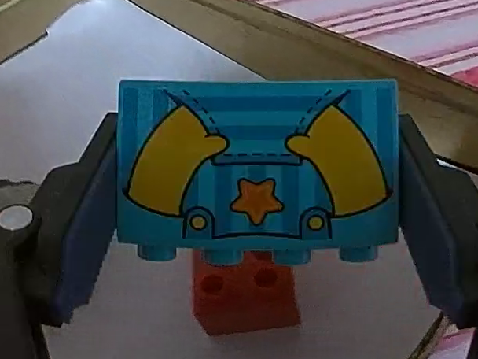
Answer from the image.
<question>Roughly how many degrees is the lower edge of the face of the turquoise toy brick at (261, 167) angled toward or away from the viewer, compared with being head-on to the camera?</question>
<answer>0°</answer>
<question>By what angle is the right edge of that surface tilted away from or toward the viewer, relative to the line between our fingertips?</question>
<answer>0°</answer>
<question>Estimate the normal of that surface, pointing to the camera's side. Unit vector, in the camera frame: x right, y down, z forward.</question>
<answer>(-0.03, 0.03, -1.00)</answer>
